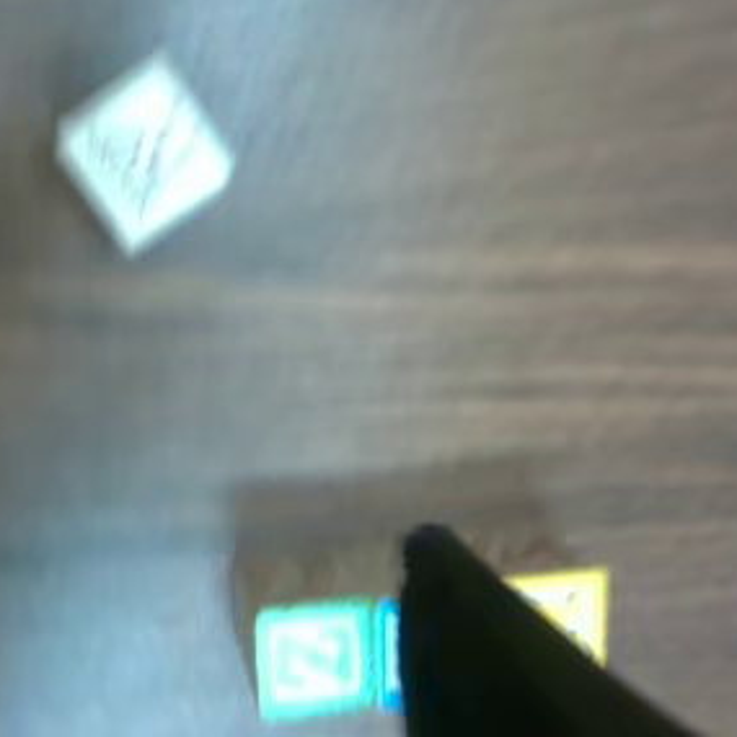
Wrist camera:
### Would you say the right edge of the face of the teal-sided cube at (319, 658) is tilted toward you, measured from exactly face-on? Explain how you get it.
Normal (right, down, forward): [0.29, 0.23, -0.93]
Result: no

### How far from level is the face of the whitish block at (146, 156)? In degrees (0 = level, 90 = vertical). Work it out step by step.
Normal (right, down, forward): [0.31, 0.27, -0.91]
Up: [0.31, 0.27, -0.91]
Result: 0 degrees

